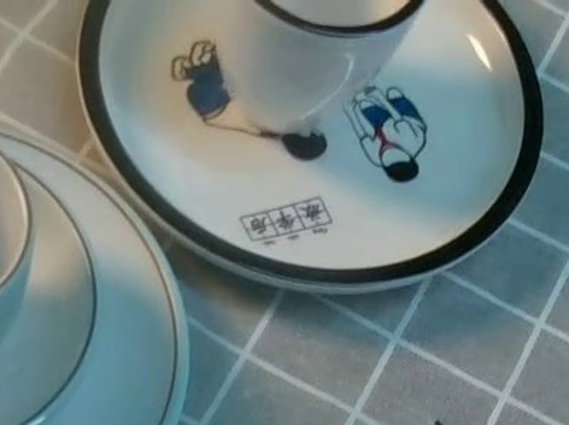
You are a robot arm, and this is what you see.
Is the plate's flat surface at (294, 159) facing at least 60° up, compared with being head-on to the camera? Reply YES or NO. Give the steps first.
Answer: Normal (right, down, forward): (0.21, -0.55, -0.80)
Result: NO
